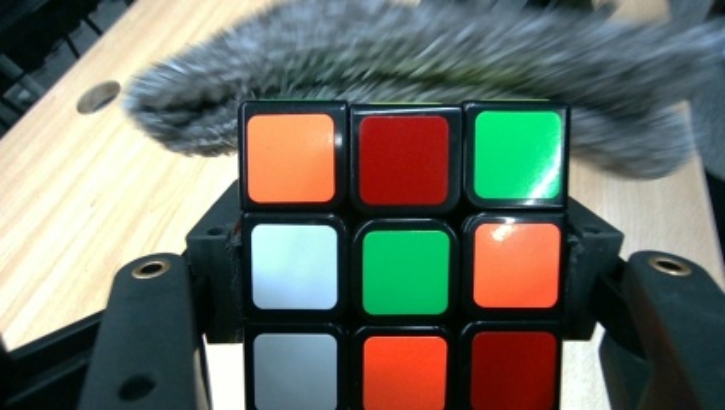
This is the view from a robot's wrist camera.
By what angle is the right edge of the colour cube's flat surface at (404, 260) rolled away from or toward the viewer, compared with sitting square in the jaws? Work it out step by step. Normal (right, down, forward): [-0.01, 0.08, -1.00]
Line between the fingertips: [1.00, 0.00, 0.00]
Result: 0 degrees.
